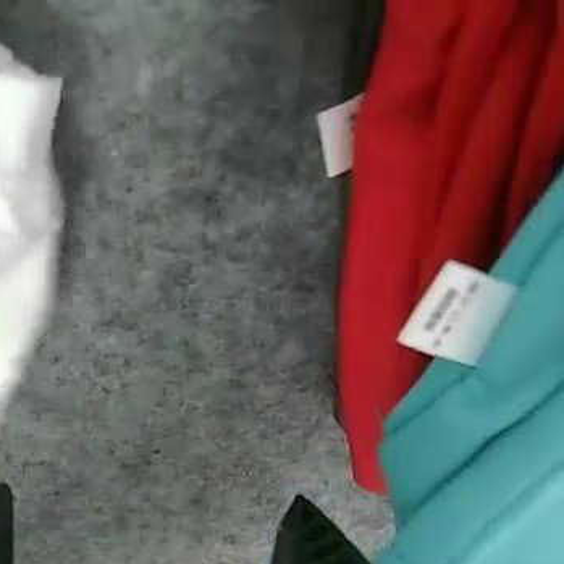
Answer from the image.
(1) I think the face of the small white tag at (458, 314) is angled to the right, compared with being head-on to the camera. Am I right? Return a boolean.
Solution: true
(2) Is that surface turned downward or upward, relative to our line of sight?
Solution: down
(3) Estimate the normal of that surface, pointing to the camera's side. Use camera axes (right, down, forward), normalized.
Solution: (0.44, 0.35, -0.83)
